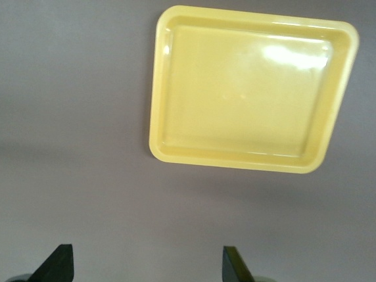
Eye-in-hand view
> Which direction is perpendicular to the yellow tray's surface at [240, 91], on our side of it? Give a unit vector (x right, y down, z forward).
(0.07, 0.26, -0.96)
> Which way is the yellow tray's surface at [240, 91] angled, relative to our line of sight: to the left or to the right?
Right
